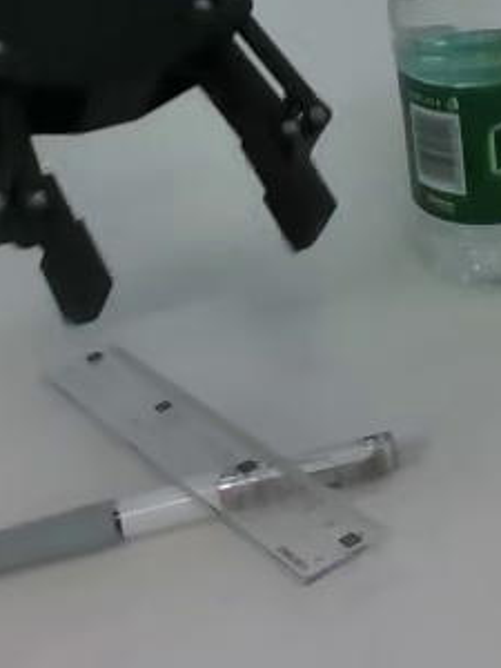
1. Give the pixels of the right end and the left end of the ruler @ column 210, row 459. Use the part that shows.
column 359, row 570 and column 66, row 352
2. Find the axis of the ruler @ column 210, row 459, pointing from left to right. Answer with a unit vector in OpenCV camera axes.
[0.60, 0.35, -0.72]
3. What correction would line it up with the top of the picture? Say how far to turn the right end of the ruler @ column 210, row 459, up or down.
turn it up by 37 degrees
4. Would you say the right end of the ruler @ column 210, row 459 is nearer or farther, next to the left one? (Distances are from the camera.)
nearer
